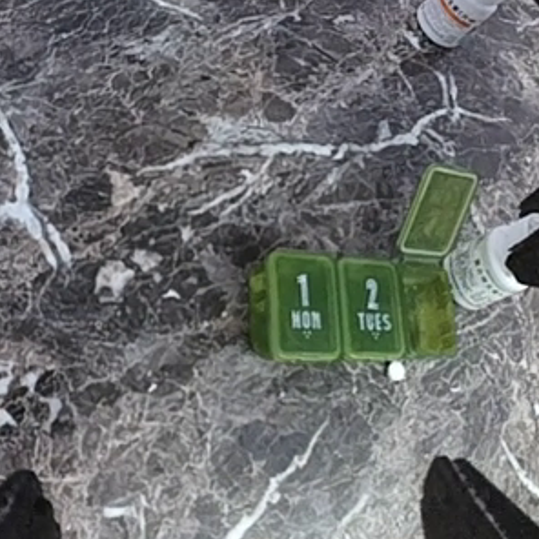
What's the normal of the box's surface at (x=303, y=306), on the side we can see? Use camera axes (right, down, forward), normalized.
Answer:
(0.40, -0.29, -0.87)
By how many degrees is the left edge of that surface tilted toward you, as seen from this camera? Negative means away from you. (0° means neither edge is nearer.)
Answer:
28
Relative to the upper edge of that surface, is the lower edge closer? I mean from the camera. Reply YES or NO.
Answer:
YES
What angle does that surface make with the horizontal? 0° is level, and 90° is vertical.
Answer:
2 deg
